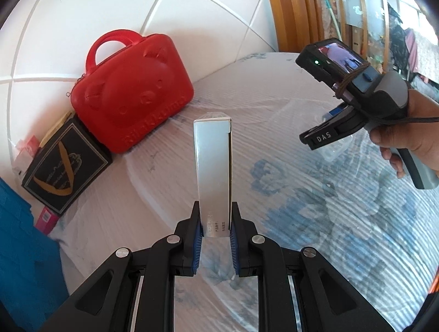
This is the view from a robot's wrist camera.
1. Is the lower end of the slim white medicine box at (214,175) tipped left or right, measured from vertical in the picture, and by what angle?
1° right.
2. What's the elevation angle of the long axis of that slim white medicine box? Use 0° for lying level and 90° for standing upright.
49°.
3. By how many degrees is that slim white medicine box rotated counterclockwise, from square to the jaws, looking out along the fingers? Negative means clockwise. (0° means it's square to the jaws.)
1
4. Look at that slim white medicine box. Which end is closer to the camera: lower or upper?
The upper end.
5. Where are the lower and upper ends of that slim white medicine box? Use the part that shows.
(215,237) and (213,113)
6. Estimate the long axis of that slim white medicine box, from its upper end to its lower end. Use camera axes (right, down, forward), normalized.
[0.01, 0.97, 0.24]
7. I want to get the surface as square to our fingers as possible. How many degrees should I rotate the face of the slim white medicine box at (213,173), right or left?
Turn it 4° right.
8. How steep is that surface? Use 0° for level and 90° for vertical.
52°.
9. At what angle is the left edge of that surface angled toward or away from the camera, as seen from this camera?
4° away from the camera.
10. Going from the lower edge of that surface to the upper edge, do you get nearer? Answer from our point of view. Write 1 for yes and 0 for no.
1
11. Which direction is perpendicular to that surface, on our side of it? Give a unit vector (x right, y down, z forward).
[-0.03, 0.24, -0.97]
